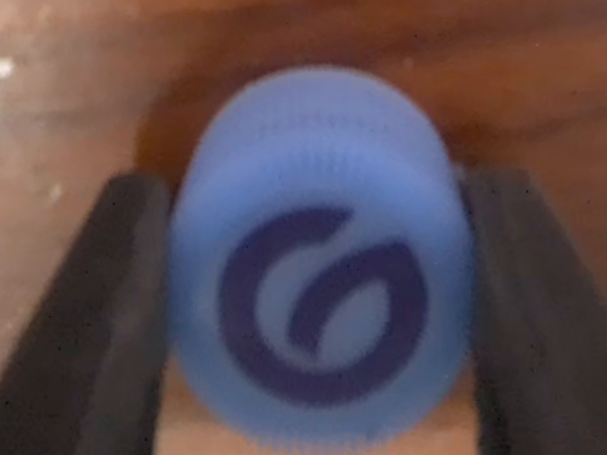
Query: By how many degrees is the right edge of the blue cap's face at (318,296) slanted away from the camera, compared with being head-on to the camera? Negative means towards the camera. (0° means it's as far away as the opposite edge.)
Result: 5
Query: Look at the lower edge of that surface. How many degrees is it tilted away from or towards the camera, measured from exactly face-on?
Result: 33° away
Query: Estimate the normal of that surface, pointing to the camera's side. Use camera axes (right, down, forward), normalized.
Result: x=0.06, y=0.50, z=-0.86
